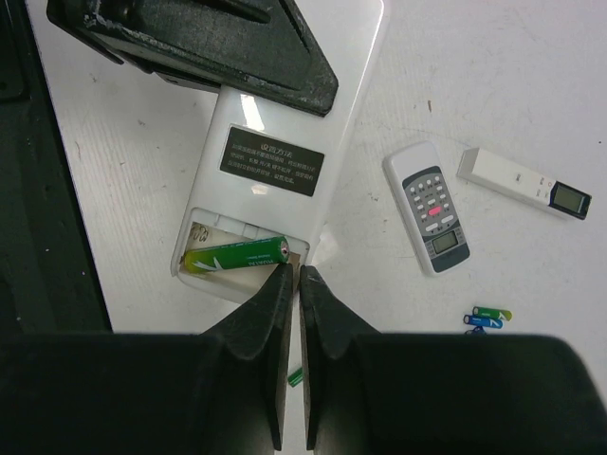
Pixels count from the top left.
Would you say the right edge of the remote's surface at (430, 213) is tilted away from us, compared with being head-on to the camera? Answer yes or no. Yes
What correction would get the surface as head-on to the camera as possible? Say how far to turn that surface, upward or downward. Turn it up by 1 degree
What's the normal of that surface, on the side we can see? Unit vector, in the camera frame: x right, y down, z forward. x=0.20, y=0.05, z=-0.98
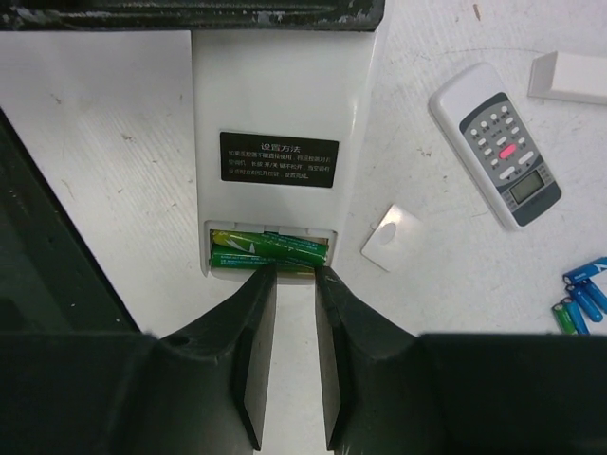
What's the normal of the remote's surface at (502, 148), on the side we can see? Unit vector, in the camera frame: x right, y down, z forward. x=0.12, y=0.15, z=-0.98
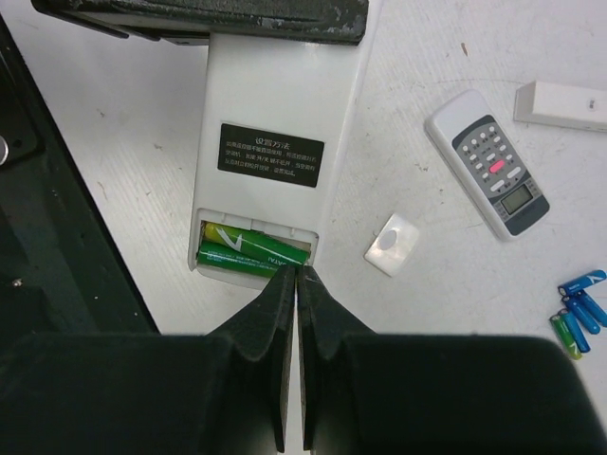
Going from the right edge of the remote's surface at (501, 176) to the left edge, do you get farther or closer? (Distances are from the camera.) Closer
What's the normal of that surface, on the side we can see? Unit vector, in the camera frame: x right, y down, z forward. x=0.10, y=0.02, z=-0.99
